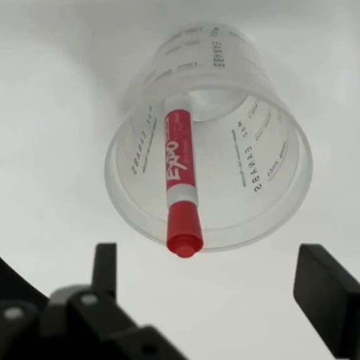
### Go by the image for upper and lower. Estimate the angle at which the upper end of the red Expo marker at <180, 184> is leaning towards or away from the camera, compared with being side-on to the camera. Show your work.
Ends: upper <176, 108>; lower <185, 257>
Axis, lower to upper (right, down, forward): (-0.04, -0.66, 0.75)
Result: 50 deg away.

